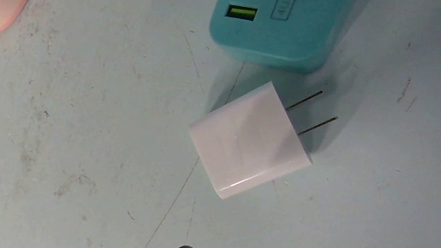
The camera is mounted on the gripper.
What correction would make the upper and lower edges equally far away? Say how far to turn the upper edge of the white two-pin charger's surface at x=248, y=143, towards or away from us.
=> 0°.
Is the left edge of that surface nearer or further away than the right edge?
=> Further away.
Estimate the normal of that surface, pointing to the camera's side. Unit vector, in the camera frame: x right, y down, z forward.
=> (-0.23, -0.04, -0.97)
